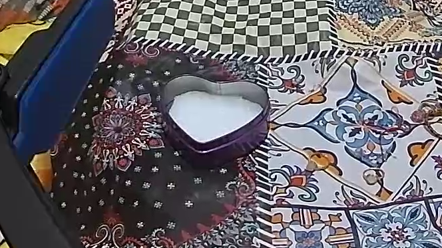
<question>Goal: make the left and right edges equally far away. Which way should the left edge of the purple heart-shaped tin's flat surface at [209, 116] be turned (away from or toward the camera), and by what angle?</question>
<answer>Turn it 5° toward the camera</answer>
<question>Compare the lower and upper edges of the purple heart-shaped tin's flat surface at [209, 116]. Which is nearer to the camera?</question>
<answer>The lower edge</answer>
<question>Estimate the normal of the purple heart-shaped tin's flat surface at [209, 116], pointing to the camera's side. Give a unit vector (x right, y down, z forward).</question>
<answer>(-0.05, -0.77, -0.63)</answer>
